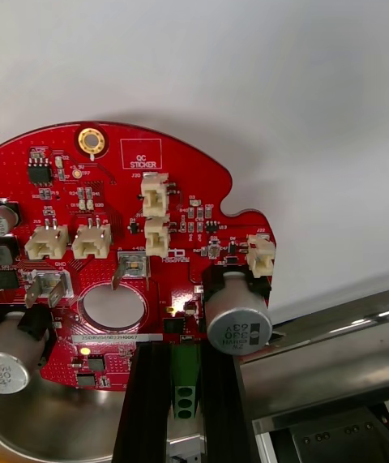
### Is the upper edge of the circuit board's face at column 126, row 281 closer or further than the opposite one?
closer

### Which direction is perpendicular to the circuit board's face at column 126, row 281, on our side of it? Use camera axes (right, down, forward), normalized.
x=0.06, y=0.49, z=-0.87

